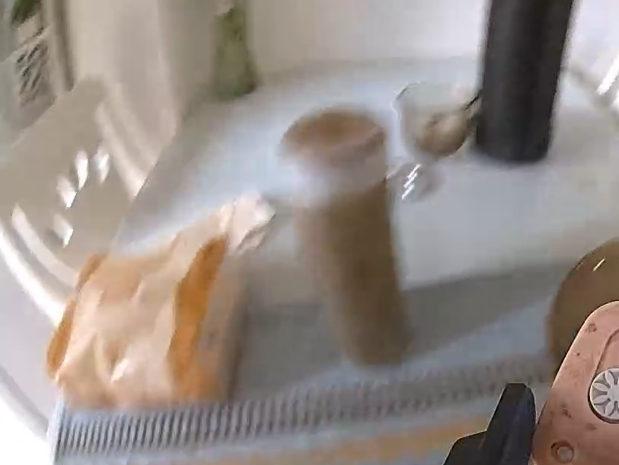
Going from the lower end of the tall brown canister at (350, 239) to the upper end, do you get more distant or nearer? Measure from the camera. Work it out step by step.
Ends: upper (331, 109); lower (383, 367)
Axis, lower to upper (right, down, forward): (-0.23, -0.78, -0.59)
Result: nearer
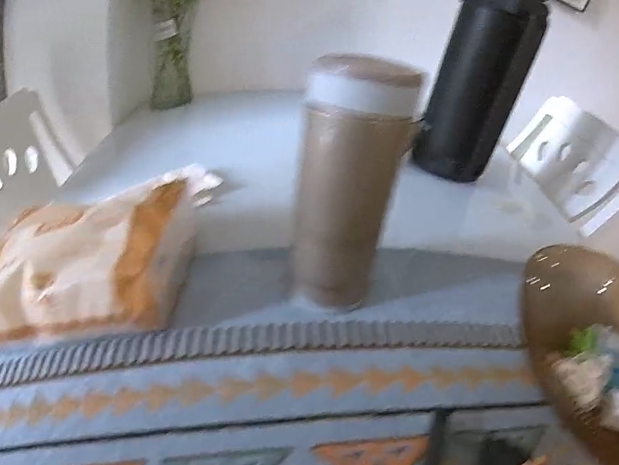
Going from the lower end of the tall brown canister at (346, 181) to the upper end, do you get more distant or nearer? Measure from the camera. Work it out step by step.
Ends: upper (372, 56); lower (325, 311)
Axis, lower to upper (right, down, forward): (0.07, -0.83, -0.56)
Result: nearer
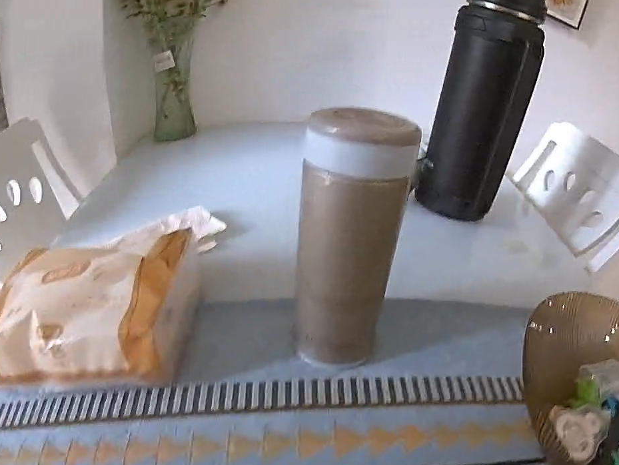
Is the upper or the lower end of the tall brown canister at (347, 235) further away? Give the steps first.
Ends: upper (364, 109); lower (331, 365)
Axis, lower to upper (right, down, forward): (0.04, -0.86, -0.51)
Result: lower
